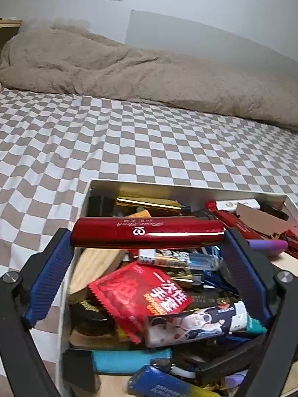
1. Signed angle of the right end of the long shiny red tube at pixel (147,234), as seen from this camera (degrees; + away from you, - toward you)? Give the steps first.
Ends: right (224,231); left (70,231)
Axis, left to right (right, down, forward): [1.00, 0.00, -0.03]
Result: -2
